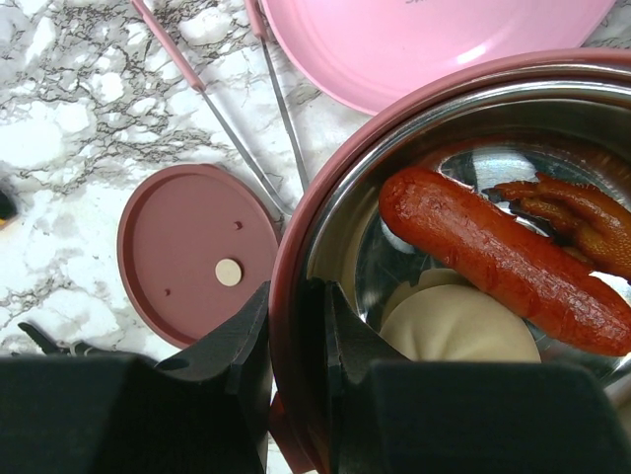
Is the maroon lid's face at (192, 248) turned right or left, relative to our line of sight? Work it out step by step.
Normal (right, down, forward): x=-0.31, y=0.17, z=-0.94
Result: left
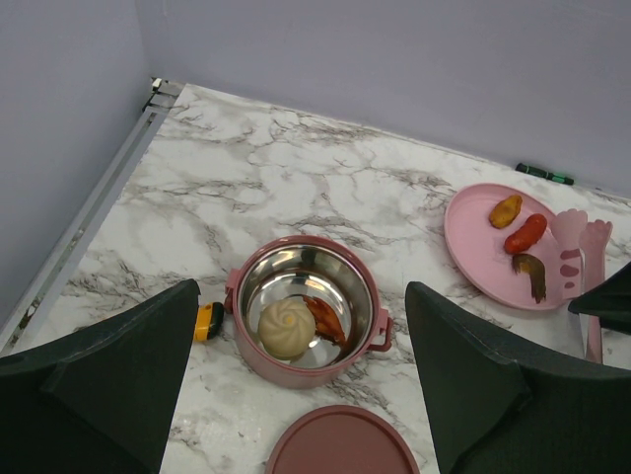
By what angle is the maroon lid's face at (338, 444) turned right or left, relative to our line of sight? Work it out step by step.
Normal (right, down, forward): x=0.14, y=-0.53, z=-0.84
Result: 11° right
